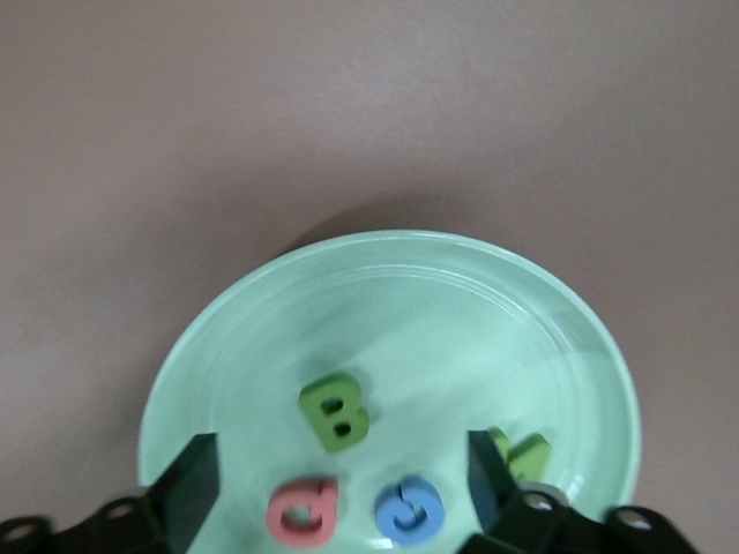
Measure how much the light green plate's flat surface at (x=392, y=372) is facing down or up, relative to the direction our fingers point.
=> Down by 8 degrees.
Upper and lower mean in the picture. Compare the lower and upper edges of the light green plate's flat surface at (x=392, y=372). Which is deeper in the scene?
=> Lower.
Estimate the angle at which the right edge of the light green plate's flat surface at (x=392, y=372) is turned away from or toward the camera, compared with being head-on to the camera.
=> Away by 6 degrees.
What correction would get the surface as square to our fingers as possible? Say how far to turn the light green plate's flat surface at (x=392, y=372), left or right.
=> Turn it left by 3 degrees.
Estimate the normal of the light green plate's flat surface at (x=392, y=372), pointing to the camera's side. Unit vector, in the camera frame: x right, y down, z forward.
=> [0.05, 0.25, -0.97]
